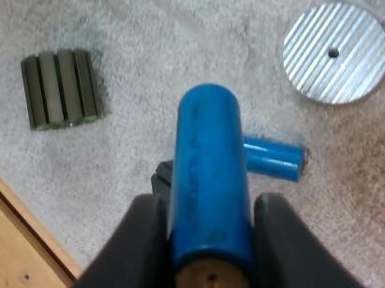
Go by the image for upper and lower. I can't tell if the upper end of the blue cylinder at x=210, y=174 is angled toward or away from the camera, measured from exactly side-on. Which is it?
Away from the camera.
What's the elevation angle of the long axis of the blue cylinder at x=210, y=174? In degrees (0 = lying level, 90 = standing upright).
55 degrees.
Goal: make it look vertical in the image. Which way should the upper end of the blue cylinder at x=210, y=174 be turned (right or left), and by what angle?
0 degrees.
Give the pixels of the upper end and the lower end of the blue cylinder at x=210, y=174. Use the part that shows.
x=210, y=84 and x=210, y=269
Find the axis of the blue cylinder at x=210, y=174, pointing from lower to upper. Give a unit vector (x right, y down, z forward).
(0.03, -0.53, 0.84)
